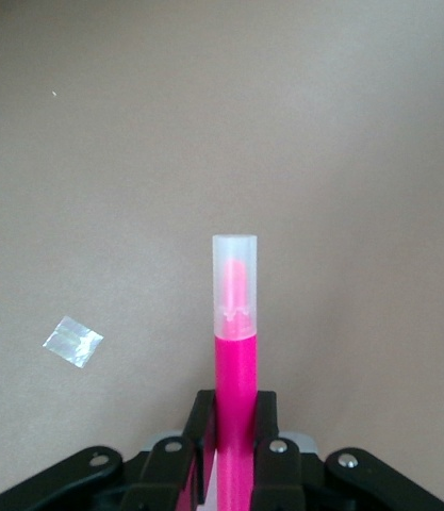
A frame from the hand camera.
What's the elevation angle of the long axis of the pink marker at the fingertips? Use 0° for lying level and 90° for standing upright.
20 degrees
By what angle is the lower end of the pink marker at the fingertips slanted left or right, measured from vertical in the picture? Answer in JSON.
{"direction": "left", "degrees": 1}
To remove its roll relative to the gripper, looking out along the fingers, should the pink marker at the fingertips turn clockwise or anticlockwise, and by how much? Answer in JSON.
{"turn": "anticlockwise", "degrees": 2}
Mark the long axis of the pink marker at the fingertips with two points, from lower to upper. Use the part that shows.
(233, 510) and (236, 235)
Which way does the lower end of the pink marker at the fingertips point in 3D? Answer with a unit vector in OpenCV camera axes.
[-0.01, 1.00, 0.06]
